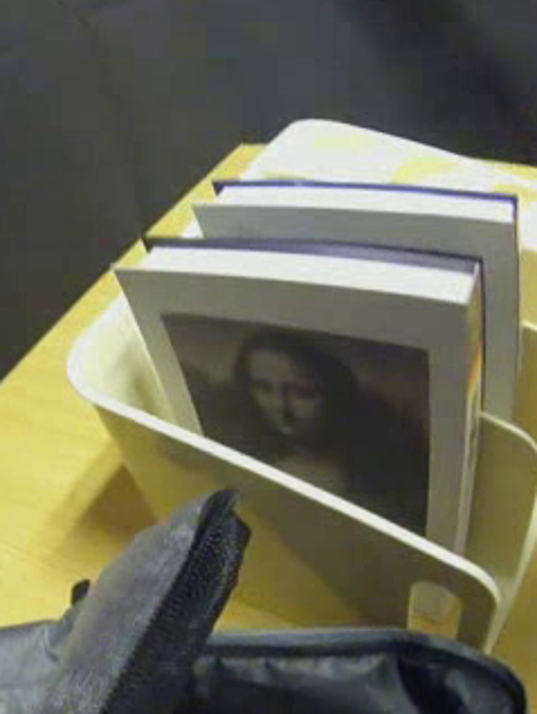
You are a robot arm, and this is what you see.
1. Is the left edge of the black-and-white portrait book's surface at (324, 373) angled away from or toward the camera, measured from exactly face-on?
away
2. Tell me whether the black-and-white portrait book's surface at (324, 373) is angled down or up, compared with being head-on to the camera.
down
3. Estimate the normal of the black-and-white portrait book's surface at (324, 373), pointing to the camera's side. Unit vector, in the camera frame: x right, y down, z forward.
(-0.43, 0.58, -0.69)
